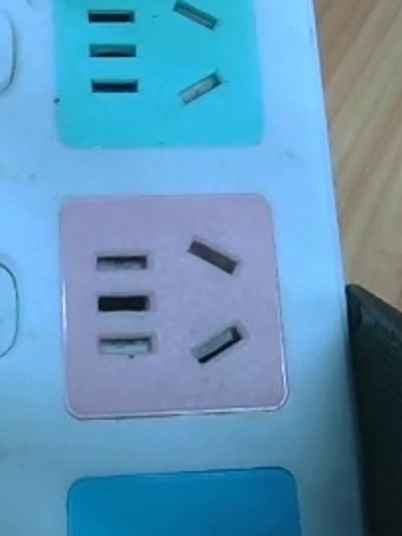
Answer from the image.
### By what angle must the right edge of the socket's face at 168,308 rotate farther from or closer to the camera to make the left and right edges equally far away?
Turn it 8 deg closer to the camera.

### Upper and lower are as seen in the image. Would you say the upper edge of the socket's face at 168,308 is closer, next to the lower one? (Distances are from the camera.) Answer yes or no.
No.

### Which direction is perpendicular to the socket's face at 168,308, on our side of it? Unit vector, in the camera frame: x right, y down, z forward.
(0.18, -0.19, -0.97)

